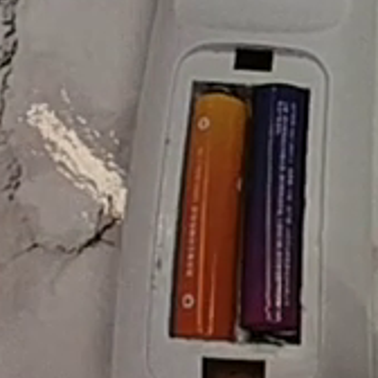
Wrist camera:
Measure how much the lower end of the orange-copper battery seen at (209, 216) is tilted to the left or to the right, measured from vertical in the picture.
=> to the left by 7°
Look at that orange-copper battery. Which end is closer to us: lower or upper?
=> the lower end
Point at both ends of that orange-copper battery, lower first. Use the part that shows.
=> (196, 340) and (227, 93)
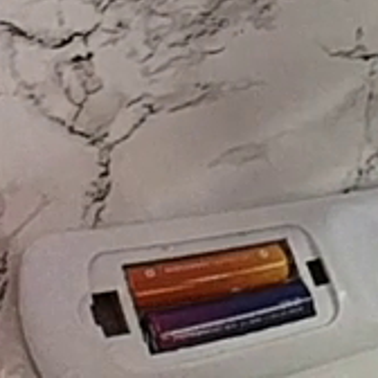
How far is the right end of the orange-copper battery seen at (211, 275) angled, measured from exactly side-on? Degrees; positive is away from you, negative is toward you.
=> 21
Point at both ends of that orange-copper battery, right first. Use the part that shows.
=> (291, 259) and (129, 289)
